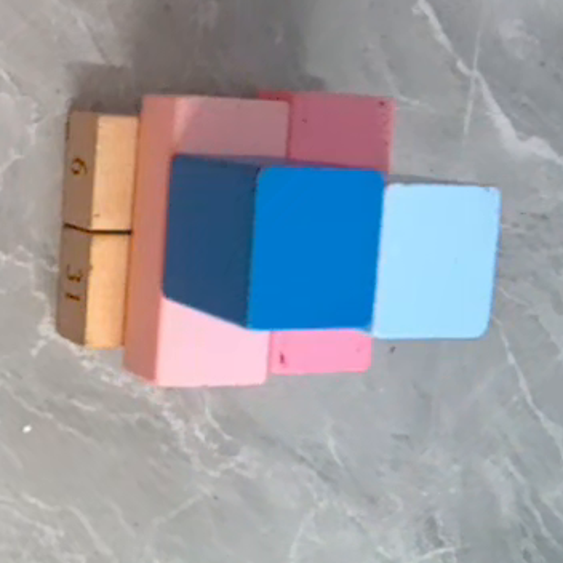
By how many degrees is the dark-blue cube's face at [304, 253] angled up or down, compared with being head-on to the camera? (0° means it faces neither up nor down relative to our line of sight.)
11° down
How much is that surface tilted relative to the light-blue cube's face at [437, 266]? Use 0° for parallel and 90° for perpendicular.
1°
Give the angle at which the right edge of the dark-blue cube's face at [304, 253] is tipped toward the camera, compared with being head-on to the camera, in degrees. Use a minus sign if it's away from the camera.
-39
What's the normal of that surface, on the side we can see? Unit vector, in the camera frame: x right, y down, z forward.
x=0.61, y=0.17, z=-0.77
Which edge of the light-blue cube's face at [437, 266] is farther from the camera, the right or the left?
right
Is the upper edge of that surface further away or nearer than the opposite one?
nearer
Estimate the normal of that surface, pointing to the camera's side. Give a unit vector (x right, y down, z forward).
x=0.62, y=0.17, z=-0.77
